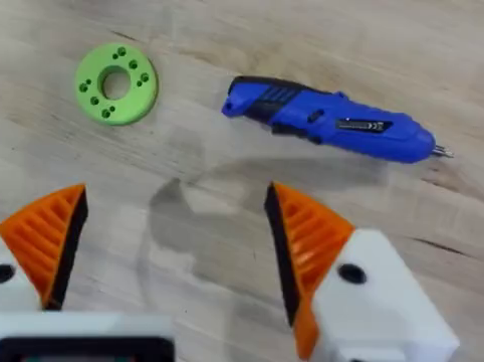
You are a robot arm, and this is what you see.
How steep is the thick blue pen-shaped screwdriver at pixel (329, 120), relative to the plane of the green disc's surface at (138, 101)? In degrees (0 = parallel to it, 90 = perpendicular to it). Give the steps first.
Ends: right (452, 157); left (228, 90)
Axis, left to right (right, down, forward): (0.94, 0.33, -0.02)
Other normal: (0.09, 0.03, -1.00)
Result: 7°
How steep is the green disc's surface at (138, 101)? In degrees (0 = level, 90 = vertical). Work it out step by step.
Normal (right, down, forward): (0.09, 0.03, -1.00)
Up: (0.09, 0.02, -1.00)
Result: 0°
